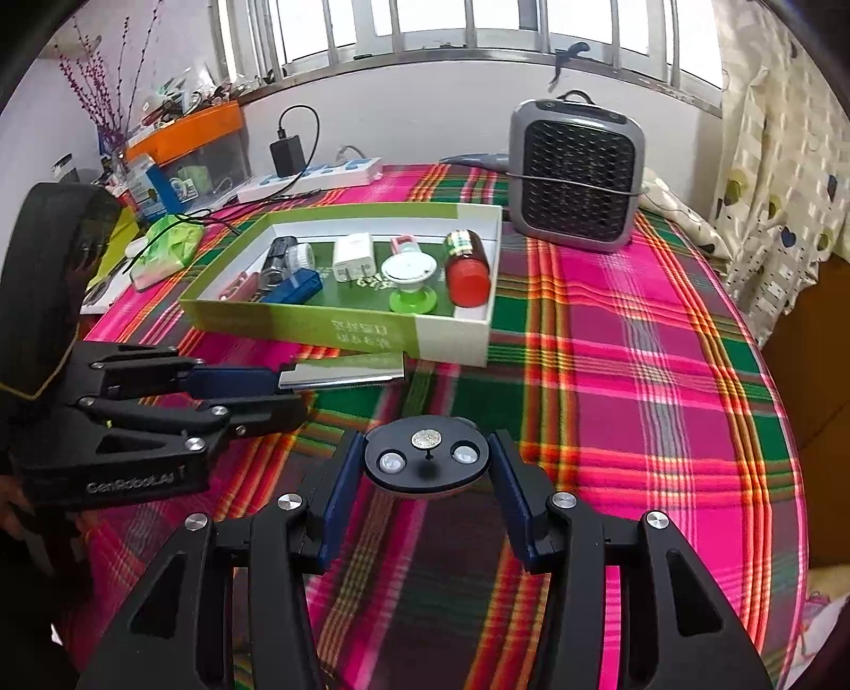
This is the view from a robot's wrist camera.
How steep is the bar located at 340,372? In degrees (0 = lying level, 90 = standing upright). 2 degrees
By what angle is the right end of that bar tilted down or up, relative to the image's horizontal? up by 7 degrees
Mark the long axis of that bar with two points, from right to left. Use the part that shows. 404,365 and 277,380
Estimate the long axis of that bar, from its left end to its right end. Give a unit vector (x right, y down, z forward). x=0.99, y=-0.12, z=0.05
